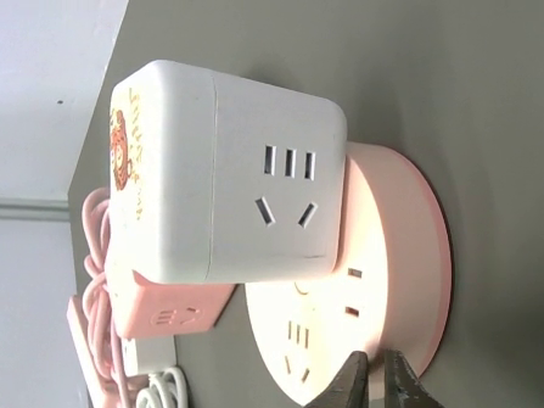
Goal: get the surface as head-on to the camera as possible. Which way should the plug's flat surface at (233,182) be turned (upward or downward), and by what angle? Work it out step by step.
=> Normal (right, down, forward): [0.39, 0.06, -0.92]
Result: Turn it 1° up.
